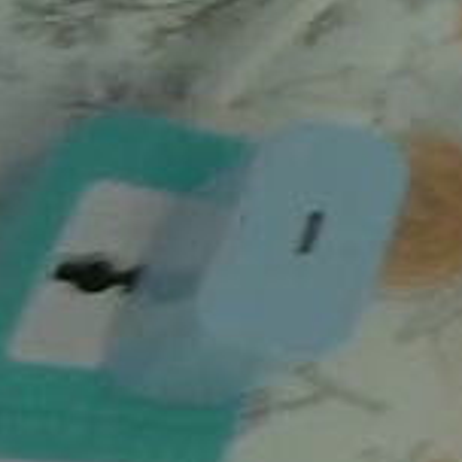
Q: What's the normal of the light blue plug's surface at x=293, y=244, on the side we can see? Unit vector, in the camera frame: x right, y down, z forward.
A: x=0.35, y=-0.19, z=-0.92
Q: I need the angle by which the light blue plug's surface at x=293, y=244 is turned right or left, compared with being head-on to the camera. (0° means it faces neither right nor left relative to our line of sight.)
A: 22° right
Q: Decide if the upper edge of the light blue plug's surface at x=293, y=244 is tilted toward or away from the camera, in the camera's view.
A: Away
